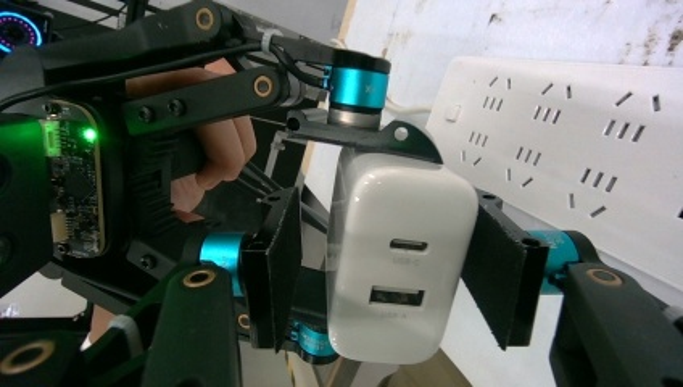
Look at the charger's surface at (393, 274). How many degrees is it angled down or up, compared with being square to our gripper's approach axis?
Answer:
down by 1 degree
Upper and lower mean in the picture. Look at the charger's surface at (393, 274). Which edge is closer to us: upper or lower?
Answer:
upper
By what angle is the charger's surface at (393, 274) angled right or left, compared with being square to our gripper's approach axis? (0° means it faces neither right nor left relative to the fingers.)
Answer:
0 degrees
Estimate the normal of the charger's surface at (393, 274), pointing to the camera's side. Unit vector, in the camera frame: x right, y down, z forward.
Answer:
x=0.01, y=0.32, z=-0.95
